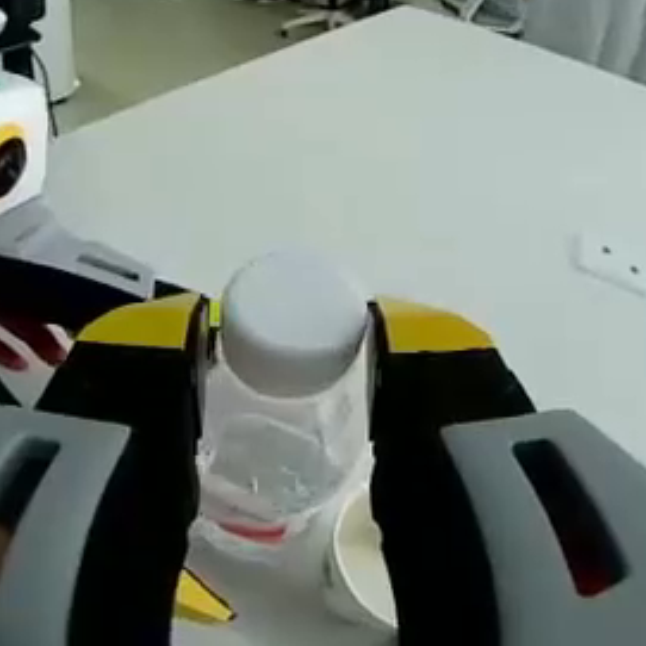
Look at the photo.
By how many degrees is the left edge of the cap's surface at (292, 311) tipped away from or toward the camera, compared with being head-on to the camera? 6 deg toward the camera.
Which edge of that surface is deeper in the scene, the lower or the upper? The upper edge.
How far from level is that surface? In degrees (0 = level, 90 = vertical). 18 deg.
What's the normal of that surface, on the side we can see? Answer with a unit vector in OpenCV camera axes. (0.16, -0.33, -0.93)
